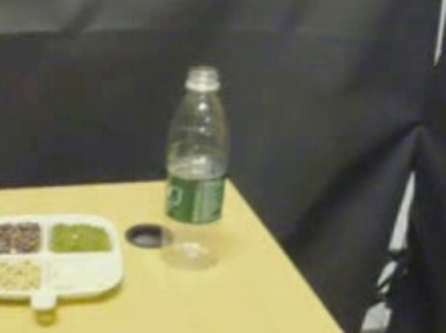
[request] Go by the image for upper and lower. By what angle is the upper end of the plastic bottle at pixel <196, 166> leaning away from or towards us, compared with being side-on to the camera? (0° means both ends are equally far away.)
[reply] towards by 10 degrees
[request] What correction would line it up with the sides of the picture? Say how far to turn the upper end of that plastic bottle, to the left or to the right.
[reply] turn it left by 5 degrees
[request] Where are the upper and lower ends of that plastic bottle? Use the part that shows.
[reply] <203, 66> and <187, 267>
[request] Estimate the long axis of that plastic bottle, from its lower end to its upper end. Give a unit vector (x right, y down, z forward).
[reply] x=0.08, y=-0.98, z=-0.17
